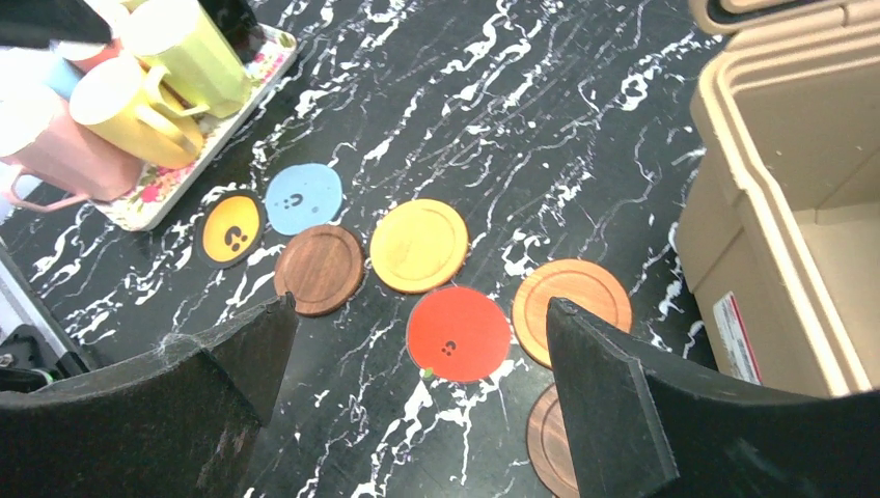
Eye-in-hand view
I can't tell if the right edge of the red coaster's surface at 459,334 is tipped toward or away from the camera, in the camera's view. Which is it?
Toward
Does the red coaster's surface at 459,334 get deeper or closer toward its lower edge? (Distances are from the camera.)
Closer
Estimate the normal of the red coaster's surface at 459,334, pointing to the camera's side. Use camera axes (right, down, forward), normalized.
x=-0.24, y=-0.39, z=-0.89
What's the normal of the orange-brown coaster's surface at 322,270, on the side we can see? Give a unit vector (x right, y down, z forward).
x=-0.24, y=-0.40, z=-0.89
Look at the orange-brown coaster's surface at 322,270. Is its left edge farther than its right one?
Yes
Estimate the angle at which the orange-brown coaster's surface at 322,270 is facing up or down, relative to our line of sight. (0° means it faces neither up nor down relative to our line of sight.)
Up by 24°
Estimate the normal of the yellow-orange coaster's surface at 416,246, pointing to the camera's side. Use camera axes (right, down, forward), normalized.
x=-0.24, y=-0.39, z=-0.89
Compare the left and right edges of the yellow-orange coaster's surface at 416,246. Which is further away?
Left
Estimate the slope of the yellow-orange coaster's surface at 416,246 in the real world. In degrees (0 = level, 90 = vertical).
0°
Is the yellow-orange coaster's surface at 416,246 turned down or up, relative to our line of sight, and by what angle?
Up by 25°
